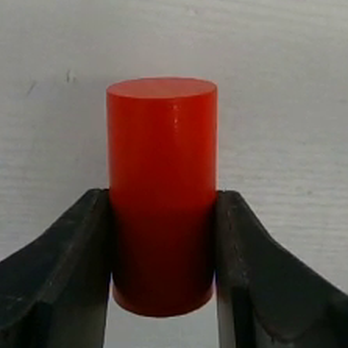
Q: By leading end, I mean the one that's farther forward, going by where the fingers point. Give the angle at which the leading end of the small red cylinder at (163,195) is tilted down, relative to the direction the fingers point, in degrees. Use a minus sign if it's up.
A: -57
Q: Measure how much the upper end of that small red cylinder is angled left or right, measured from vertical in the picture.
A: 1° right
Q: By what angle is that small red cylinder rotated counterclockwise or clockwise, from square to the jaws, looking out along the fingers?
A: 1° clockwise
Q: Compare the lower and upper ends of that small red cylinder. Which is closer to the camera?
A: Upper
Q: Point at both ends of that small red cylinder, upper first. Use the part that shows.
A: (165,78) and (161,317)
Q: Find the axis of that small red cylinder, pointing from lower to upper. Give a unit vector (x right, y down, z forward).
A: x=0.02, y=-0.95, z=-0.32
